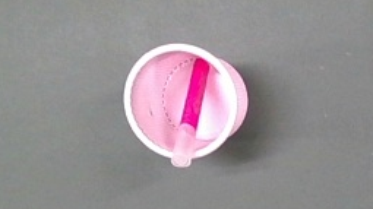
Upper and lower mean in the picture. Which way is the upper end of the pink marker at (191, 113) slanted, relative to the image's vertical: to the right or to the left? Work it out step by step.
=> Ends: upper (203, 58); lower (179, 167)
Result: right
